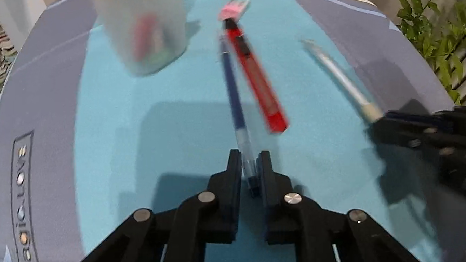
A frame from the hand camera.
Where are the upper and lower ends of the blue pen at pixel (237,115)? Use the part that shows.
(221,35) and (255,195)
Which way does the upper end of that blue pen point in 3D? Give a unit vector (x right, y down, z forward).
x=-0.17, y=-0.89, z=0.42
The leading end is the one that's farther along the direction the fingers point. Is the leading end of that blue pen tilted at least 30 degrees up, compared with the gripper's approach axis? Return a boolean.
true
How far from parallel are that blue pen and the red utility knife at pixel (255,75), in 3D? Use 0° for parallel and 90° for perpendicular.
9 degrees
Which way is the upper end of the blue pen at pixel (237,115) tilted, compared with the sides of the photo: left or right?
left
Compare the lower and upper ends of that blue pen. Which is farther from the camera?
upper
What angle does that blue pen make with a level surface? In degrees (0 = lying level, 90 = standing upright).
1 degree
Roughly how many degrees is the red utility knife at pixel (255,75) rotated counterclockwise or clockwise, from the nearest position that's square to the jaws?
counterclockwise by 28 degrees
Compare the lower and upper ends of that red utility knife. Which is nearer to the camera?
lower
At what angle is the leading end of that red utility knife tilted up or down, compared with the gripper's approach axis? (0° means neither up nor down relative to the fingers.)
up by 46 degrees
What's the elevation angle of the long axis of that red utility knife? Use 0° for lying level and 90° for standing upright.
1 degree
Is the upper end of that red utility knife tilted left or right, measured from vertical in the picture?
left
